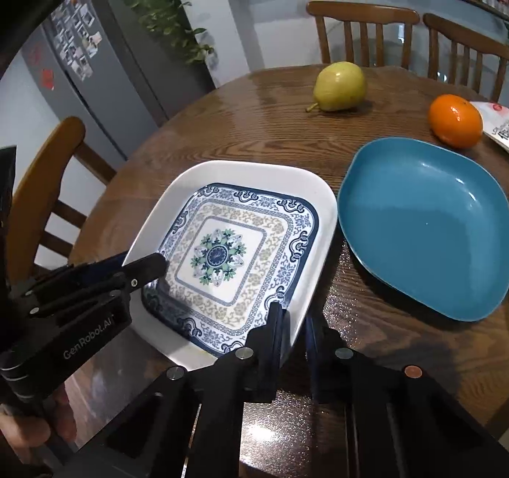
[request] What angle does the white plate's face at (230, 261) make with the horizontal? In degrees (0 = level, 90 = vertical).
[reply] 2°
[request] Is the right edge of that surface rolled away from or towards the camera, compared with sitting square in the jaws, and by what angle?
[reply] towards by 10°
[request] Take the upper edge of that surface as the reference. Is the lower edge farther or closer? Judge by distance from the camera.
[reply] closer
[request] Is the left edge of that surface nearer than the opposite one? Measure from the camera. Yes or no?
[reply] no
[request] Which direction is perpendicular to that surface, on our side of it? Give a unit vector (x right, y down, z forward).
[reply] [-0.31, -0.46, -0.83]
